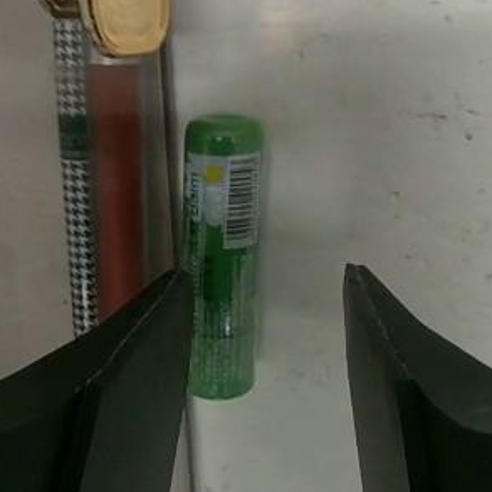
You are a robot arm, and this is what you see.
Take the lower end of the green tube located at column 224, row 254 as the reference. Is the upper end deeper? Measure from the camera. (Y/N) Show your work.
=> Ends: upper column 221, row 114; lower column 228, row 398
Axis, lower to upper (right, down, forward): (-0.02, -0.94, -0.34)
Result: N
